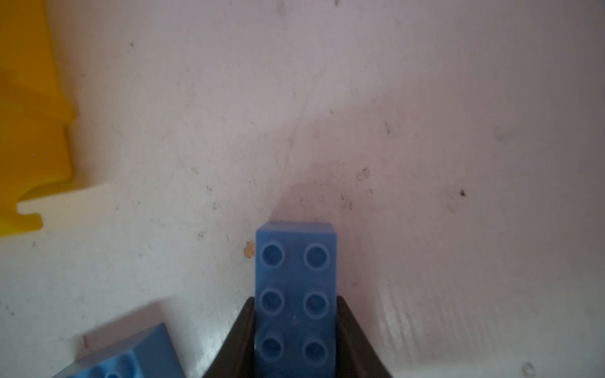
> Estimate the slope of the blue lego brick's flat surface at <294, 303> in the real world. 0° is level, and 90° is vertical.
7°
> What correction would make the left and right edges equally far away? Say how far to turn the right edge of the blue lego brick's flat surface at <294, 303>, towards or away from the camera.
turn it 3° away from the camera
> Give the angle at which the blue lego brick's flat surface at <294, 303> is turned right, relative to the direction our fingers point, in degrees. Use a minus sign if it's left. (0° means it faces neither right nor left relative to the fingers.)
-5
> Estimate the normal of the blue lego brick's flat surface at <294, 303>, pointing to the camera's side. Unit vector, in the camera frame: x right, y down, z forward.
[-0.01, -0.06, -1.00]
